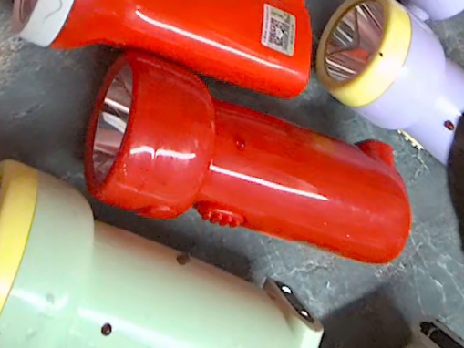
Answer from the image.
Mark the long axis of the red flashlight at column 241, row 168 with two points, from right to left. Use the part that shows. column 411, row 225 and column 91, row 118
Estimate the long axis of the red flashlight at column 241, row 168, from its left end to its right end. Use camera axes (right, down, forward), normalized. x=0.82, y=0.20, z=0.53
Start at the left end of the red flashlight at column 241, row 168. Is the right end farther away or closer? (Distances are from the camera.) farther away
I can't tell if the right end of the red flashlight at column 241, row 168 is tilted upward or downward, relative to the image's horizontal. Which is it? down
